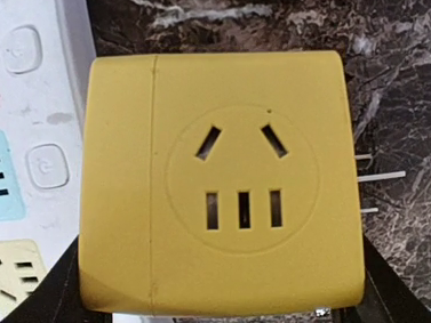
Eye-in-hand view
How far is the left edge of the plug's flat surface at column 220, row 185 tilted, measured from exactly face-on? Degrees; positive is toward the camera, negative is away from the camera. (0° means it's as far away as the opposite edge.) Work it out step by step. Normal (right, down, forward): x=-0.03, y=-0.14, z=-0.99
Result: -1
